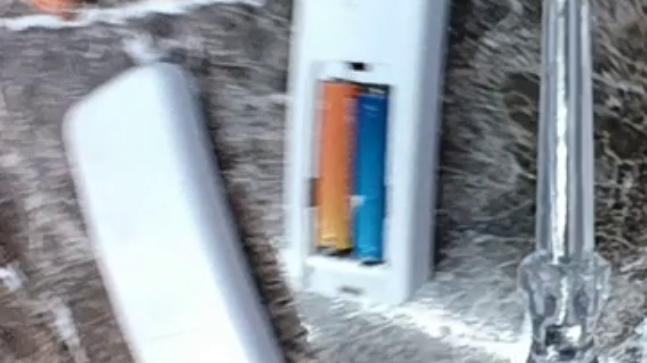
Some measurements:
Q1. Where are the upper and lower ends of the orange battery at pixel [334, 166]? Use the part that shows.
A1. [338, 82] and [333, 251]

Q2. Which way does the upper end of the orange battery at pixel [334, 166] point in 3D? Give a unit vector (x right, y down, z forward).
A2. (0.03, -0.99, -0.17)

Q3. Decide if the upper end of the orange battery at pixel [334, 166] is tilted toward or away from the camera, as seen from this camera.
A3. Toward the camera

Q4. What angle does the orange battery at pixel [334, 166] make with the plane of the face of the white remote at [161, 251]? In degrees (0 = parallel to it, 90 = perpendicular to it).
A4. 1°

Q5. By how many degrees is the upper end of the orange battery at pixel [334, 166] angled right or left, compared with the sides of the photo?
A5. 2° right

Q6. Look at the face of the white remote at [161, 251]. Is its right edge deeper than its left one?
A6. No

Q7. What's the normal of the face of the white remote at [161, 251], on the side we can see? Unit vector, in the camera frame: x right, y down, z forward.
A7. (-0.45, 0.12, -0.88)

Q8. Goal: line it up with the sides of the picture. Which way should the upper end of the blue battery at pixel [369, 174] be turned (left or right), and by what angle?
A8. Turn it 1° left

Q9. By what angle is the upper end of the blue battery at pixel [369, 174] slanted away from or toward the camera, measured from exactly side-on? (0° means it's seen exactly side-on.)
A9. 7° toward the camera

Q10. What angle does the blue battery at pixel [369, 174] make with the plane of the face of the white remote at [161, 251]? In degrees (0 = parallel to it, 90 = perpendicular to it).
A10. 0°

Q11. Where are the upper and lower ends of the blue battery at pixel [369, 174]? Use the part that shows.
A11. [372, 89] and [368, 260]

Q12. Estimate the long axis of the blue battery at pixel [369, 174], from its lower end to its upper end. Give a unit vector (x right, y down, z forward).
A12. (0.02, -0.99, -0.14)

